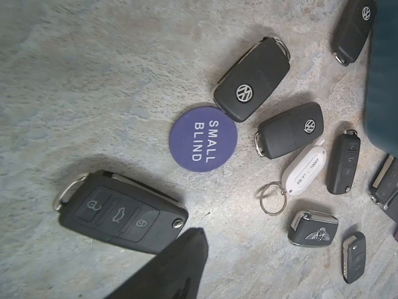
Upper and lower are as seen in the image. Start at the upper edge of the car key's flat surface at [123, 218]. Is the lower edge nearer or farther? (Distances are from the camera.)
farther
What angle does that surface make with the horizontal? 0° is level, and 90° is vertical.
6°
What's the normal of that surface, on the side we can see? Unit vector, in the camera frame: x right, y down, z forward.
(0.18, 0.24, -0.96)
